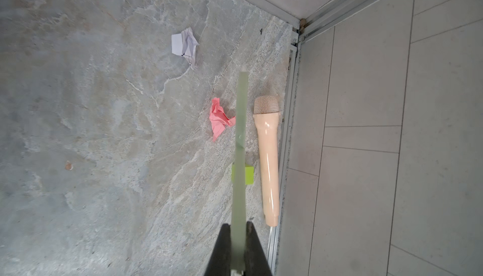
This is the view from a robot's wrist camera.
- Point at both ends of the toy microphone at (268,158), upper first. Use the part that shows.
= (265,95) and (272,226)
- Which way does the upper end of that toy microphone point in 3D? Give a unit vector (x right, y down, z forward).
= x=-0.08, y=-0.98, z=-0.16
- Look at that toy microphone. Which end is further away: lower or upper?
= the lower end
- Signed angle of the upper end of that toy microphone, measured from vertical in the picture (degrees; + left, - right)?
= 3
